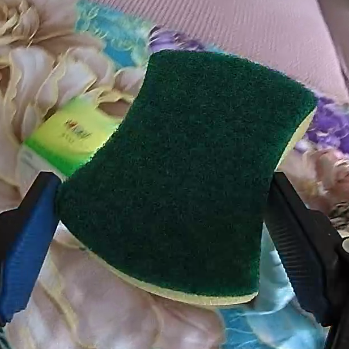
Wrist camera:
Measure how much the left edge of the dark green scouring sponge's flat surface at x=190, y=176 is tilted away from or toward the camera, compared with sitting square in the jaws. Away by 7 deg
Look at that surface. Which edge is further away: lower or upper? Upper
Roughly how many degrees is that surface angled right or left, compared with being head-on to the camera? Left by 2 deg
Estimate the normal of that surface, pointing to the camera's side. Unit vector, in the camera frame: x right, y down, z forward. x=-0.06, y=-0.48, z=-0.88
